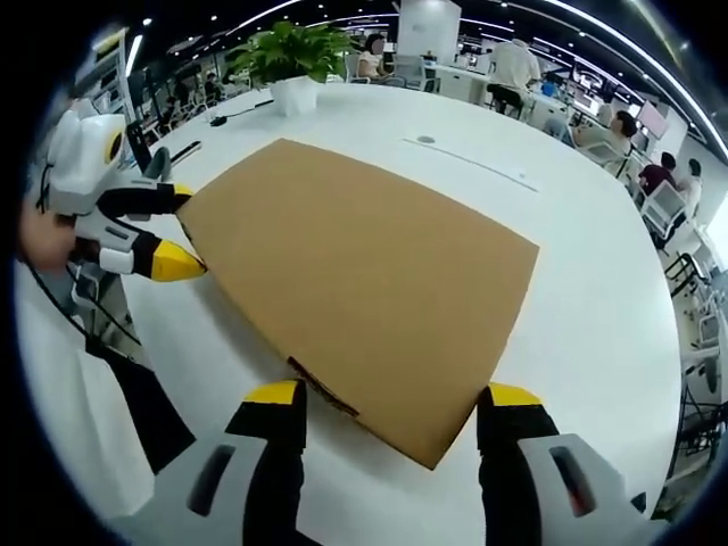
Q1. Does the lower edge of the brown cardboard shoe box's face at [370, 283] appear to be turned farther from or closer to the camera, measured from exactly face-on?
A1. closer

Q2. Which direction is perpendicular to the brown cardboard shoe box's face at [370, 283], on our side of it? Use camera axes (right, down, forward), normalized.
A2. x=-0.05, y=-0.56, z=-0.82

